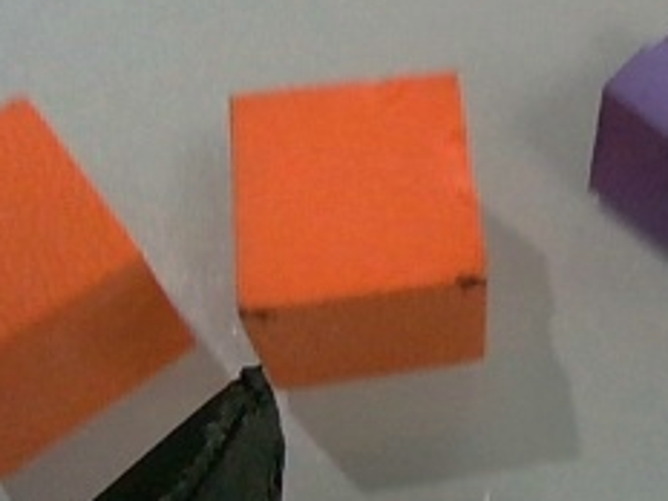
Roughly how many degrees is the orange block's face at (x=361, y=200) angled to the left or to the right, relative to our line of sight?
3 deg to the left
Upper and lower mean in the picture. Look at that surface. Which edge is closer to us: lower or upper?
the lower edge
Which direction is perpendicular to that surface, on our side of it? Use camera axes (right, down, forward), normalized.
x=-0.07, y=-0.42, z=-0.90
